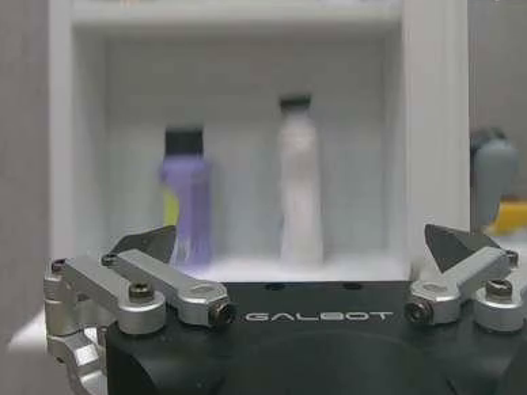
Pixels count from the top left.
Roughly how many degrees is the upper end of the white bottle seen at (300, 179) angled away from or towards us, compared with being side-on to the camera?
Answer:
Towards by 5 degrees.
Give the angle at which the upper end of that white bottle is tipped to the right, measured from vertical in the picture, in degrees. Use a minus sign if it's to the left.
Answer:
-3
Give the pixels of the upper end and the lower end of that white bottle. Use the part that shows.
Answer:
(295, 95) and (304, 265)
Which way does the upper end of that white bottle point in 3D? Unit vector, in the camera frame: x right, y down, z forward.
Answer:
(-0.05, -0.99, -0.12)
